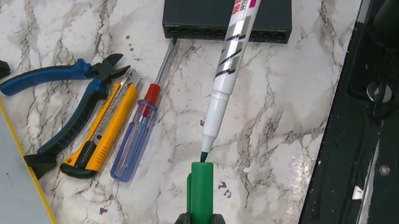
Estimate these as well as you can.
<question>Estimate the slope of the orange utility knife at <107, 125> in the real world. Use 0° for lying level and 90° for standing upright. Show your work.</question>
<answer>Ends: upper <136, 71>; lower <78, 180>
Axis, lower to upper (right, down, forward): x=0.38, y=-0.82, z=0.44
Up: x=-0.04, y=-0.45, z=-0.89
Result: 2 deg</answer>
